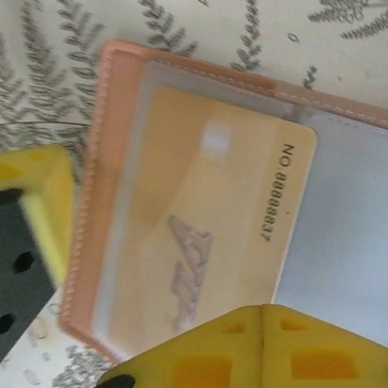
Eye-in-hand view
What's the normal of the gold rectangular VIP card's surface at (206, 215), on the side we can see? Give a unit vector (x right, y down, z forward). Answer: x=-0.52, y=0.14, z=-0.84
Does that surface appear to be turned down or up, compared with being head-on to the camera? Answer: Down.
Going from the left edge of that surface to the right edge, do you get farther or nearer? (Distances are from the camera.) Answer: Nearer.
